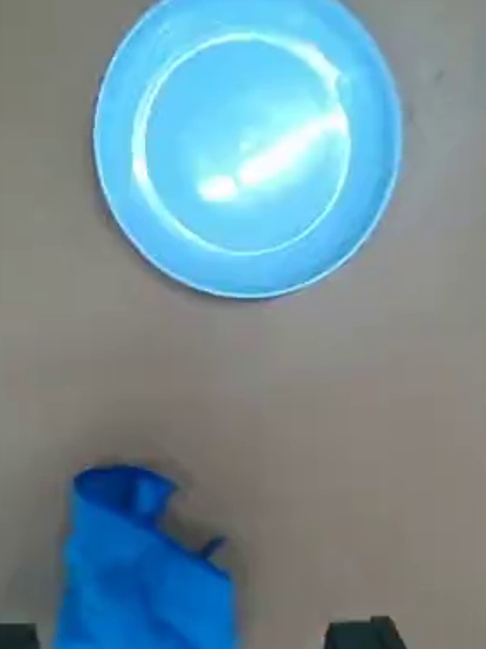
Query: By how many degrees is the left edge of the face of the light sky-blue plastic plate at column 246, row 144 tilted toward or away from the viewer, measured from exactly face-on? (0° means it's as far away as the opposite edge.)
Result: 4° toward the viewer
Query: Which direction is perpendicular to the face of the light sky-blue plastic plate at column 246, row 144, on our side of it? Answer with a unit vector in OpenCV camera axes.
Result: (0.07, 0.07, -0.99)
